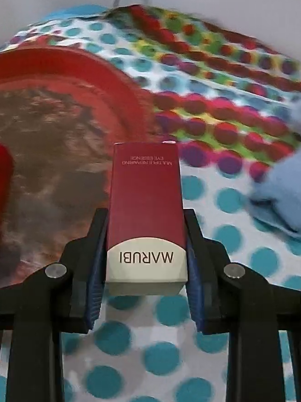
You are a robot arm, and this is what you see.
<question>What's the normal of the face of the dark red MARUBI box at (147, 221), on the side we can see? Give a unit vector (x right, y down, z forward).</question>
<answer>(0.02, -0.45, -0.89)</answer>
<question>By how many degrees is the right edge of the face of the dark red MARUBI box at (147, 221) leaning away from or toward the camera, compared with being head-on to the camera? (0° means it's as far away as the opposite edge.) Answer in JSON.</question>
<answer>{"direction": "away", "degrees": 1}</answer>
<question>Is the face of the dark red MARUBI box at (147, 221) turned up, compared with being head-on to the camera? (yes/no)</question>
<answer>yes</answer>
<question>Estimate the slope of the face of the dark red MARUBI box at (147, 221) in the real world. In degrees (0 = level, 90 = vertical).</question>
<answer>3°</answer>
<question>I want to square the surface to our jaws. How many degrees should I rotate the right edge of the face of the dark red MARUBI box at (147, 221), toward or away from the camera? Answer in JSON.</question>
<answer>{"turn": "none", "degrees": 0}</answer>
